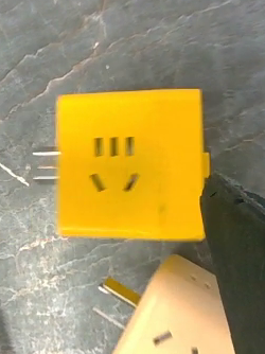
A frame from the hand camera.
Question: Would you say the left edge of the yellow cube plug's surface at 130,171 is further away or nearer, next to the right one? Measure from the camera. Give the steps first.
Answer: Normal (right, down, forward): x=-0.21, y=0.01, z=-0.98
Result: Further away.

